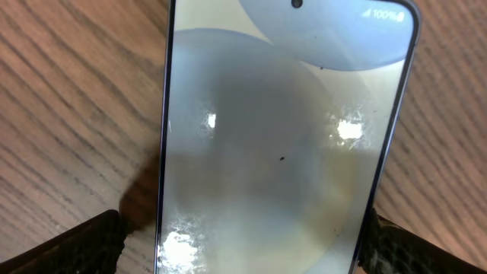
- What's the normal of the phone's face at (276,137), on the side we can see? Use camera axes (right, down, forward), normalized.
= x=-0.03, y=0.22, z=-0.98
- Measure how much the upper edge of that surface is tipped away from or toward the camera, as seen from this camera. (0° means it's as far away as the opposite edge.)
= Toward the camera by 13°
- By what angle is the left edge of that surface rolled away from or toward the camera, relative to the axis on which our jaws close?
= Away from the camera by 2°
